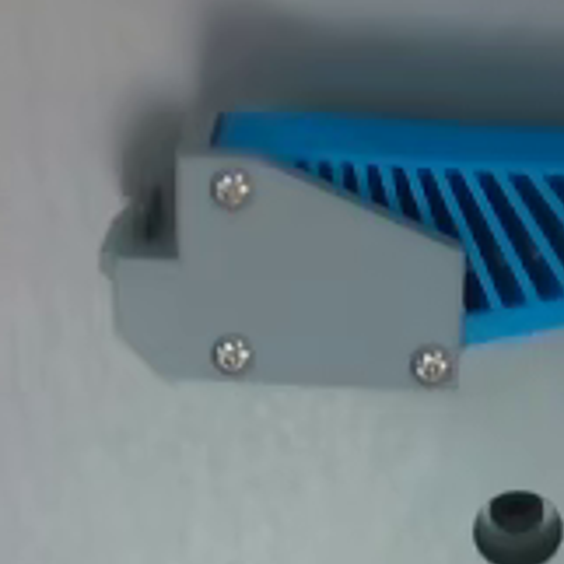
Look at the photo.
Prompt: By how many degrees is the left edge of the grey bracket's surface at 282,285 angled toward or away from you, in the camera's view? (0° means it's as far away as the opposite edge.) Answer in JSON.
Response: {"direction": "away", "degrees": 3}

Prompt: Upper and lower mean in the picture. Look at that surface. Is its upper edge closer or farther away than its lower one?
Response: Closer

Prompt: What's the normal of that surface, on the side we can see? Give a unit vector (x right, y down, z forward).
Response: [-0.04, 0.28, -0.96]

